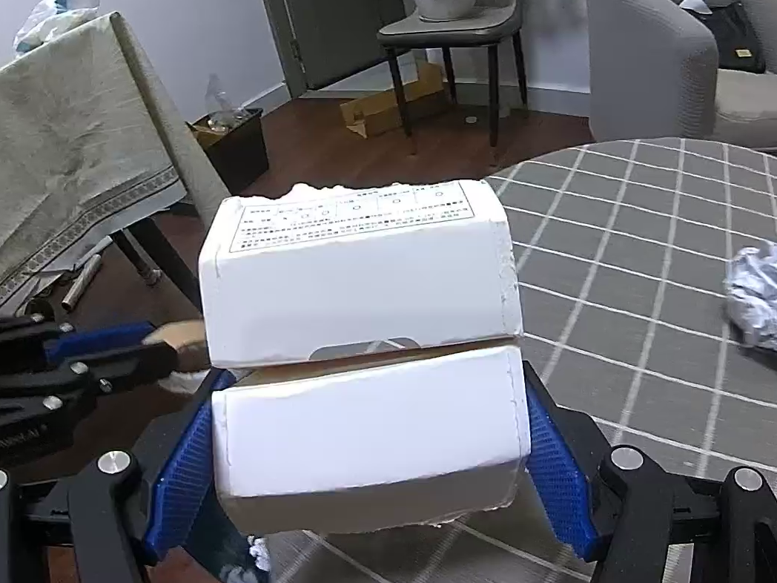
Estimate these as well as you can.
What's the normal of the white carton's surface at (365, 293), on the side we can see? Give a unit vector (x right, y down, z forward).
(0.01, 0.03, -1.00)
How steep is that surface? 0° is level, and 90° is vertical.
50°.
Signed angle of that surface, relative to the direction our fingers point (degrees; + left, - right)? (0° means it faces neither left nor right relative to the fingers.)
2
